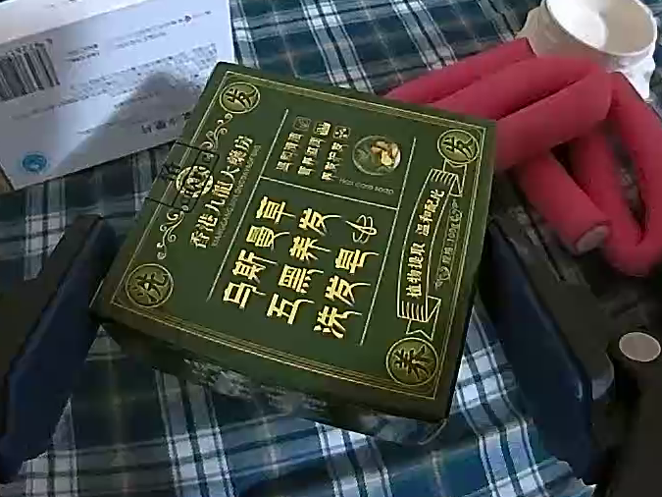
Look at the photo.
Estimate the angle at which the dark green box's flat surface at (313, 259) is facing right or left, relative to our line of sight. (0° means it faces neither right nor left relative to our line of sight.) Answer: 0 degrees.
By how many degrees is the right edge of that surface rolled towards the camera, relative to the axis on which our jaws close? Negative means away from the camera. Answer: 2
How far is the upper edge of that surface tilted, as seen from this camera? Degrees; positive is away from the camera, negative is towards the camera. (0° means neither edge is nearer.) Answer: 25
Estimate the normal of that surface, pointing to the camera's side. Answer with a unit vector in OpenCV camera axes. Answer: x=0.02, y=-0.43, z=-0.90
